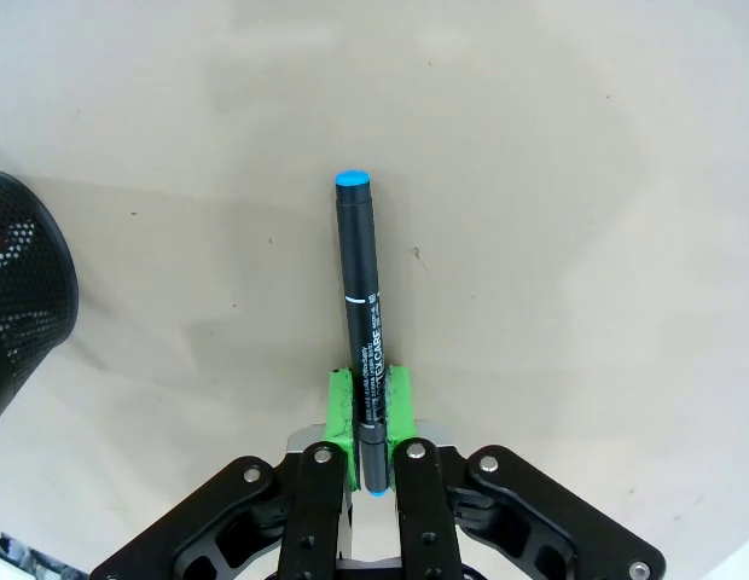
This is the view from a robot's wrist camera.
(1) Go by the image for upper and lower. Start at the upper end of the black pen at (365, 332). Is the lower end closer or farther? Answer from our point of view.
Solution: Farther
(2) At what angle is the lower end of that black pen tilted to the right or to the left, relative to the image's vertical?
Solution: 4° right
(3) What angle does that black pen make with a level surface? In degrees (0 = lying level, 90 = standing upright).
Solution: 14°
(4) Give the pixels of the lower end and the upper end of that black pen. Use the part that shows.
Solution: (377, 495) and (352, 170)
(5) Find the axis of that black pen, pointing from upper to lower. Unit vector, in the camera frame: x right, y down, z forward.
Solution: [0.07, 0.96, 0.26]
